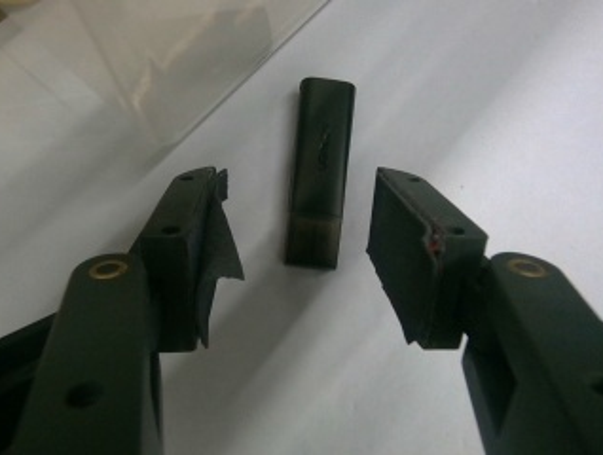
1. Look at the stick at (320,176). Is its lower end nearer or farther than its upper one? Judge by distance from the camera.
Nearer.
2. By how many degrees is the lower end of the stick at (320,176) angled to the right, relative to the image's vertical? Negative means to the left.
-5
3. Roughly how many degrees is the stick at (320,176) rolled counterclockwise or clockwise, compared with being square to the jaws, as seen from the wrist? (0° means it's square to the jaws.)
CW by 7°.
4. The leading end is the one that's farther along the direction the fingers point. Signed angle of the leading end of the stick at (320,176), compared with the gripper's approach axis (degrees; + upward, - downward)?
63
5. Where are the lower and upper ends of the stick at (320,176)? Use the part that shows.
(312,268) and (329,78)
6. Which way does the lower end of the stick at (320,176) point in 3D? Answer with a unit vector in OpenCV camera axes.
(-0.10, 0.98, -0.16)
